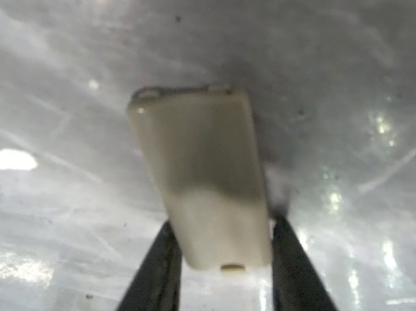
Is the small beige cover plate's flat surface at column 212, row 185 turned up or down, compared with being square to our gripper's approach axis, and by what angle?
6° down.
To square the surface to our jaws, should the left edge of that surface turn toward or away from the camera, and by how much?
0°.
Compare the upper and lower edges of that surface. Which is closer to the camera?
Upper.
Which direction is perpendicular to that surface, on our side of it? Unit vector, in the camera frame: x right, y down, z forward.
(-0.03, 0.77, -0.64)
